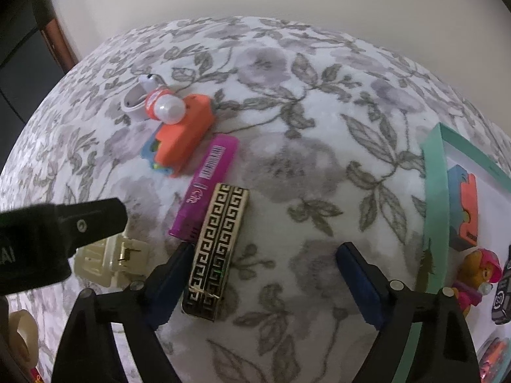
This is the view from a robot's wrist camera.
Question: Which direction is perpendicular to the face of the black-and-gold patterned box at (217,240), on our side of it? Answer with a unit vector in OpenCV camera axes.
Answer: x=0.06, y=-0.36, z=-0.93

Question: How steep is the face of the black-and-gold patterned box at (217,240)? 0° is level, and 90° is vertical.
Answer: 8°

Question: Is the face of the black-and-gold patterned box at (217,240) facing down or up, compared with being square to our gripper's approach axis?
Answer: up

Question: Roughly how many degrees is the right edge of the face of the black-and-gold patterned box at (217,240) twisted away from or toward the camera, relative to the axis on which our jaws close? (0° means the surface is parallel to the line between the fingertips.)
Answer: 6° away from the camera

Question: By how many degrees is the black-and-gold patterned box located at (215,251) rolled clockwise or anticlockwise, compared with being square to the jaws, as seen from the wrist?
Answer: 17° clockwise

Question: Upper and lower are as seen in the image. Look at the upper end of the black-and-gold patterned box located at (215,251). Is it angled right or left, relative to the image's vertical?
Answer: right

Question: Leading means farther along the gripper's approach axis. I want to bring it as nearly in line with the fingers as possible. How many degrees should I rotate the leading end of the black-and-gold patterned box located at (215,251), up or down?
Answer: turn it 52° down

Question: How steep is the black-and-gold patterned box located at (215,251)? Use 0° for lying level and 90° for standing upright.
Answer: 1°

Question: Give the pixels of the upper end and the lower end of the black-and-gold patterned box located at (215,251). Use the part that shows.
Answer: (234,185) and (197,317)

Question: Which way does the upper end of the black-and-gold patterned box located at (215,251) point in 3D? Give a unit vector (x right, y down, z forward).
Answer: x=0.25, y=-0.90, z=0.36

